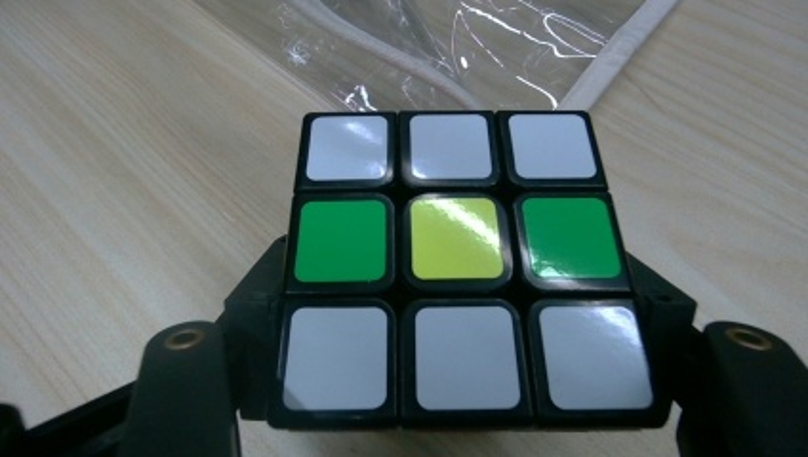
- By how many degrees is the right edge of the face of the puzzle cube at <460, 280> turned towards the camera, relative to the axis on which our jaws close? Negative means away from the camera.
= 2
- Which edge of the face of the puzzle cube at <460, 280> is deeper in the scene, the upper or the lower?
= The upper edge.
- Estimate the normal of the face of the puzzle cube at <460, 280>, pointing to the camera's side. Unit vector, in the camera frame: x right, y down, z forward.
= x=-0.02, y=-0.46, z=-0.89
